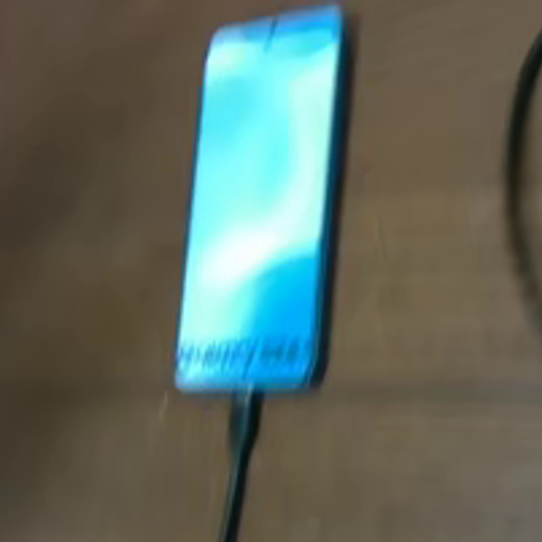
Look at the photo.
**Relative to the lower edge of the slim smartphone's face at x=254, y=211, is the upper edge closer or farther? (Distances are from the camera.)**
Farther

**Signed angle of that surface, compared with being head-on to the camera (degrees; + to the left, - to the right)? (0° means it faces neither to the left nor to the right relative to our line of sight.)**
43

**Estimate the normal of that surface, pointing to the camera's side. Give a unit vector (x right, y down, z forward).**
(-0.63, -0.27, -0.72)

